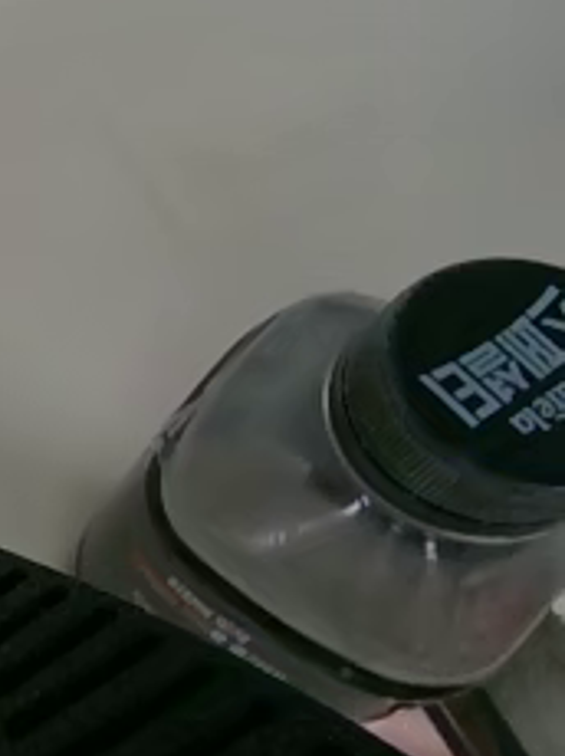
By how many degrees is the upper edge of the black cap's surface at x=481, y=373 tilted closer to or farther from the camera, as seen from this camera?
27 deg farther from the camera
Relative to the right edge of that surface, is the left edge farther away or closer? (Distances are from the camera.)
Closer
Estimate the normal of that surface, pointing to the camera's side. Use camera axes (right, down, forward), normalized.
x=0.34, y=-0.41, z=-0.84
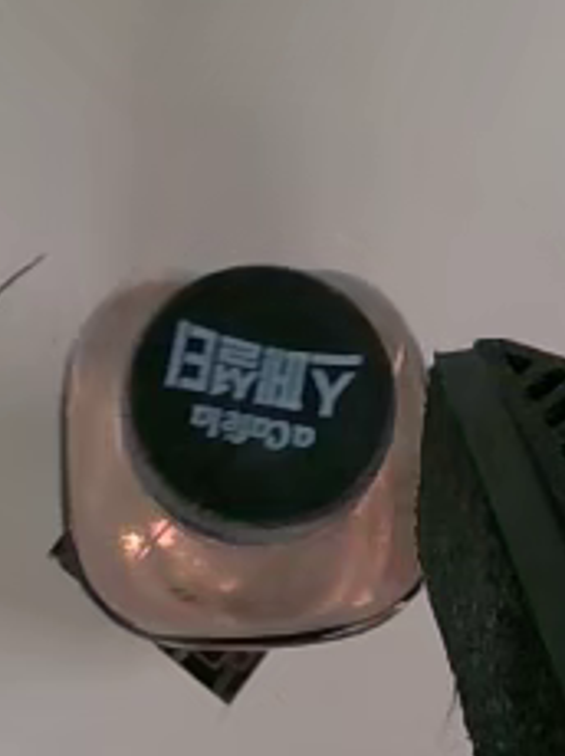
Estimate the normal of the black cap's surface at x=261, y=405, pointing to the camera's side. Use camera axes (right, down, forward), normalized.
x=0.05, y=-0.21, z=-0.98
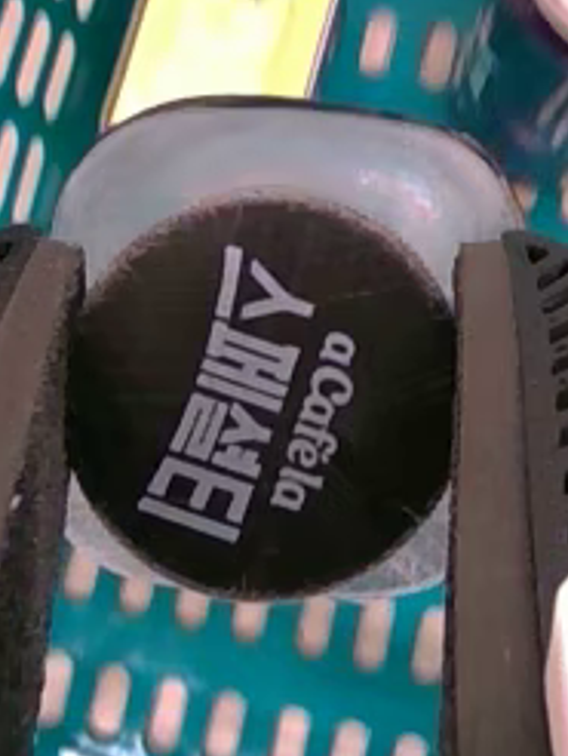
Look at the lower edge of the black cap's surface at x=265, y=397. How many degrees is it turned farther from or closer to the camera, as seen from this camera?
12 deg farther from the camera
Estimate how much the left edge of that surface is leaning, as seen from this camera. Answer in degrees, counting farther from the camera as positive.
5
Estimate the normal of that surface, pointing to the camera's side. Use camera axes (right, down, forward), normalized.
x=-0.08, y=0.19, z=-0.98
